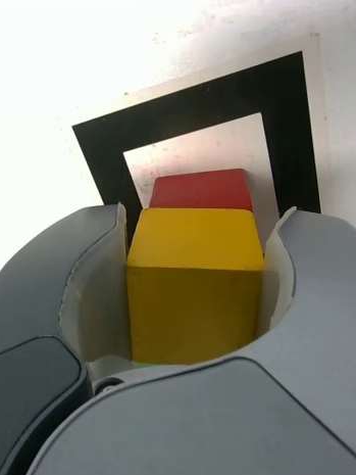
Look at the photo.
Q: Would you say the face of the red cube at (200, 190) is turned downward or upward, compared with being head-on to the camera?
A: Up
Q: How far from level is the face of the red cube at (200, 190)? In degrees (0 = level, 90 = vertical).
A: 90 degrees
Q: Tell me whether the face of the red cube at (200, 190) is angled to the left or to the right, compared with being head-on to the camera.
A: Left
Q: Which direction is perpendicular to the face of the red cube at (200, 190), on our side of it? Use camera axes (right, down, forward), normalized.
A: x=-0.10, y=-0.85, z=-0.52
